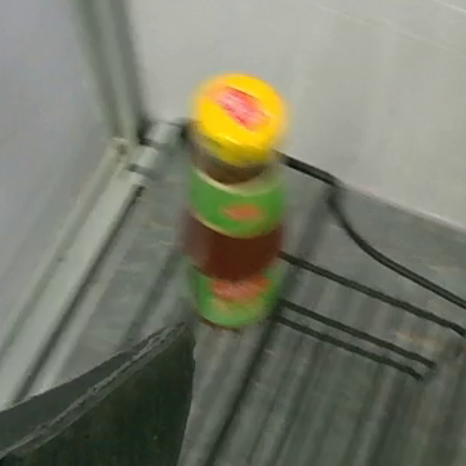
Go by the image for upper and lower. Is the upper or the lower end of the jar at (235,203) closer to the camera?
Upper
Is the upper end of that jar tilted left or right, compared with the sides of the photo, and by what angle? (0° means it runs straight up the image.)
1 degree left
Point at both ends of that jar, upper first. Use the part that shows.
(234,75) and (236,328)
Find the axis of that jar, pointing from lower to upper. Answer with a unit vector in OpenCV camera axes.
(-0.01, -0.57, -0.82)
